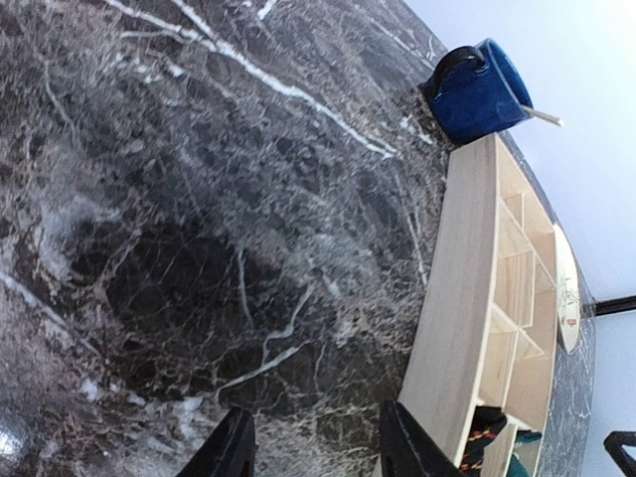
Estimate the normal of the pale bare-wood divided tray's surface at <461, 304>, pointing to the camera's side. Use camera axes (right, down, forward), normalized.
x=-0.73, y=-0.56, z=-0.39
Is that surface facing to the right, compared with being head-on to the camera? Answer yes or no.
No.
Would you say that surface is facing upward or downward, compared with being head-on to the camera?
Upward.
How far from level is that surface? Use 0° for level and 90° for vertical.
90°.
